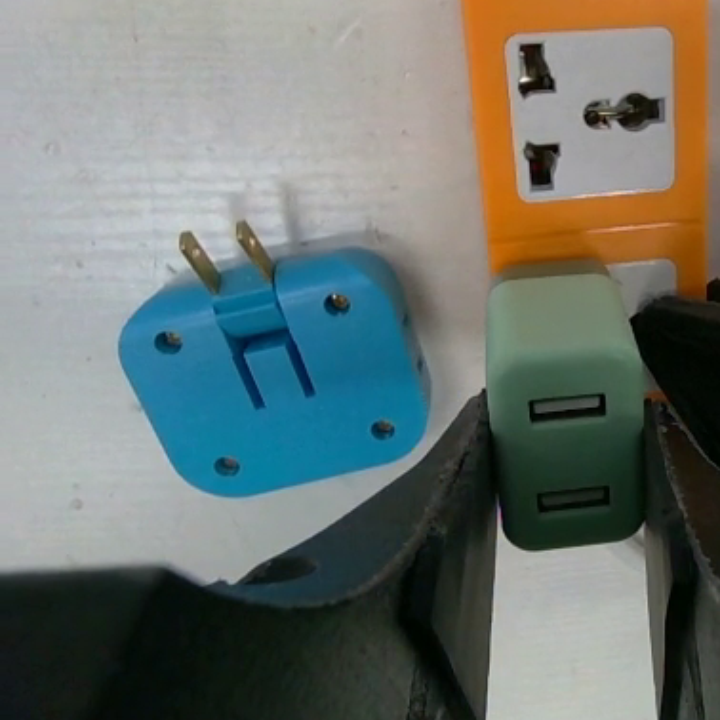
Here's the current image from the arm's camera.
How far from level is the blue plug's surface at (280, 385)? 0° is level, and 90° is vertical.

0 degrees

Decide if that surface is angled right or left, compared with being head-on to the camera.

left

